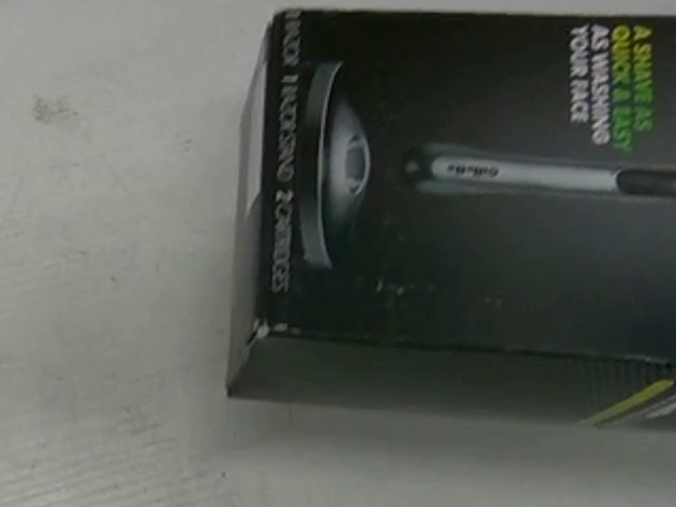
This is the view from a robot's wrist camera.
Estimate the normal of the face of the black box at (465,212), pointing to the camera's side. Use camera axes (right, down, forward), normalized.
x=0.26, y=-0.43, z=-0.87
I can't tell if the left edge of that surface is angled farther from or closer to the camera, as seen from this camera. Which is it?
closer
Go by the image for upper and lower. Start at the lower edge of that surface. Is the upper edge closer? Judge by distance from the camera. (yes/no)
no
